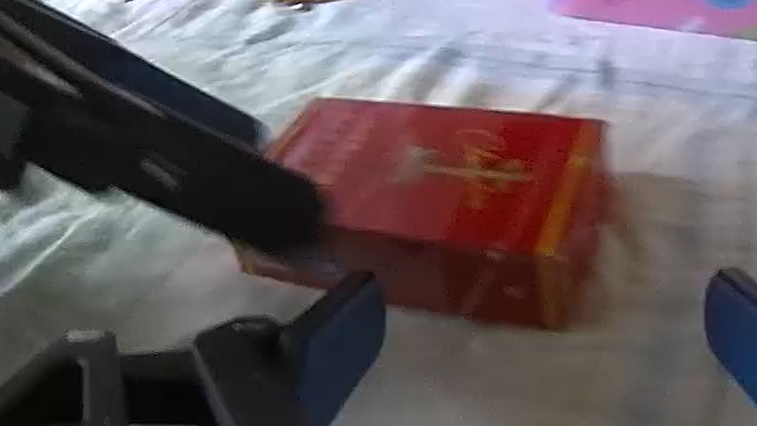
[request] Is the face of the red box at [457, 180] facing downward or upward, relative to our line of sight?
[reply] Upward
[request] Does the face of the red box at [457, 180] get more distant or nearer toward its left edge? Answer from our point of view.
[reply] More distant
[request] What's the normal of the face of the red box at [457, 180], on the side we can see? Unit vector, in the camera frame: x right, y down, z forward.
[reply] [-0.20, -0.76, -0.62]
